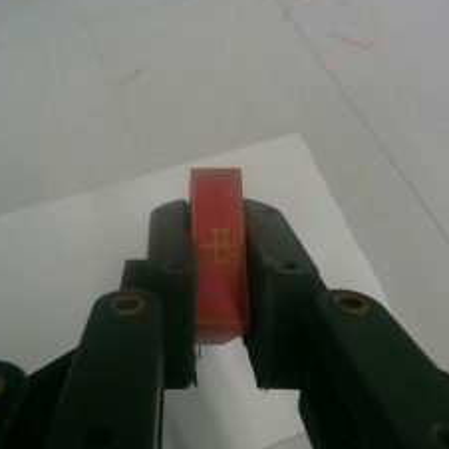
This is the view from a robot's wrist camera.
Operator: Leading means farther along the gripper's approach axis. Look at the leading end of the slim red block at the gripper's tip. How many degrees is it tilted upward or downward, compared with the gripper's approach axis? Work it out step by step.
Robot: Ends: upper (x=214, y=168); lower (x=223, y=342)
Axis, lower to upper (right, down, forward): (-0.05, -0.92, 0.39)
Fingers: (-0.11, -0.33, 0.94)
Result: 47 degrees up
